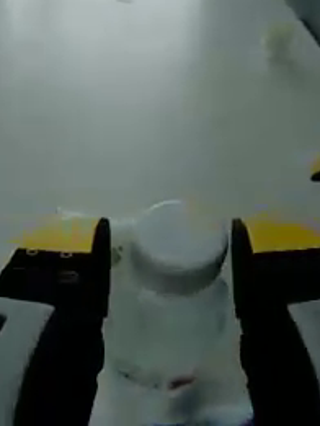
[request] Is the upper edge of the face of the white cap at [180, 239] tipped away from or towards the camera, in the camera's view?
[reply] Away from the camera.
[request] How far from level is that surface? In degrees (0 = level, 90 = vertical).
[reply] 9 degrees.
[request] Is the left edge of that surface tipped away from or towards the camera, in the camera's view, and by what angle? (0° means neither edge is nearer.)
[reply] 0 degrees.
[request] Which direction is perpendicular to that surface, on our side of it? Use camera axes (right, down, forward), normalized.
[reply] (-0.03, -0.74, -0.67)
